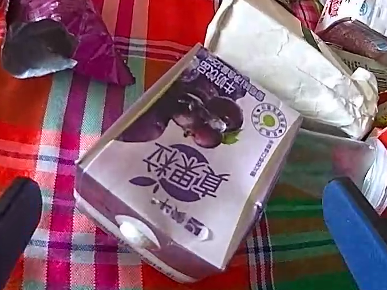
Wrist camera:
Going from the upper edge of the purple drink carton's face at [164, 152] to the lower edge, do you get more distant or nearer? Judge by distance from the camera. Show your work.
Normal (right, down, forward): [0.37, -0.45, -0.81]
Result: Nearer

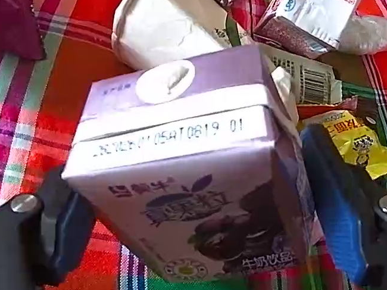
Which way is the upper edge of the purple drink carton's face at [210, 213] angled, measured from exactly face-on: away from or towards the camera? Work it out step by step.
Normal (right, down, forward): [-0.04, 0.74, -0.67]
Result: Towards

